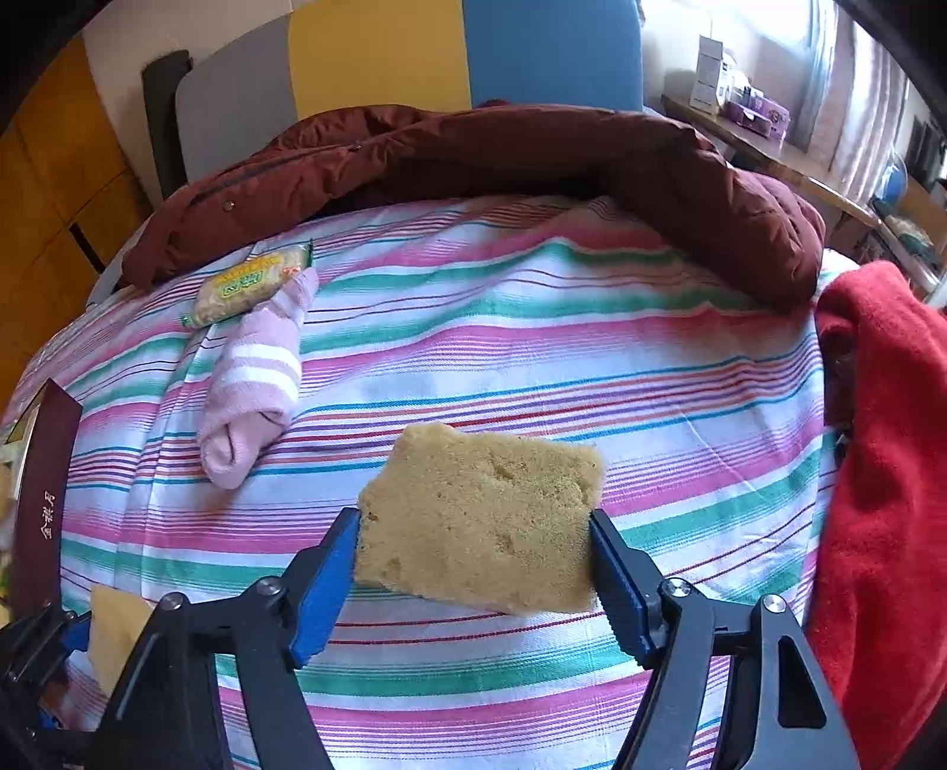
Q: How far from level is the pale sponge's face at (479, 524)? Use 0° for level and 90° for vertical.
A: 2°
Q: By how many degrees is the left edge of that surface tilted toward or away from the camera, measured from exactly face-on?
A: 2° away
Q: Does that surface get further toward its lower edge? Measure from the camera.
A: no
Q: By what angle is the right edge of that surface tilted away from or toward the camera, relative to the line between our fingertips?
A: 3° toward
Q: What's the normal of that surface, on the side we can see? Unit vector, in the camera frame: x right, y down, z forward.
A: (-0.05, -0.53, -0.85)
